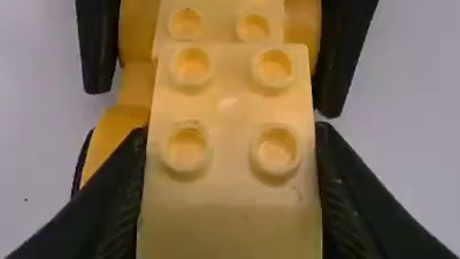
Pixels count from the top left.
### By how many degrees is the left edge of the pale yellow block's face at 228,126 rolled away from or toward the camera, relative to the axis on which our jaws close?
1 degree toward the camera

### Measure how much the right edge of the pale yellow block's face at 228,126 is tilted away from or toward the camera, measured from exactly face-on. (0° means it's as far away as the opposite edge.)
1 degree away from the camera

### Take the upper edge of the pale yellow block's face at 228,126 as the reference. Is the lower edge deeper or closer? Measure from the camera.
closer

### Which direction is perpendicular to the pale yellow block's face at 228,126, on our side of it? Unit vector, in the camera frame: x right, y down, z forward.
x=0.02, y=-0.32, z=-0.95

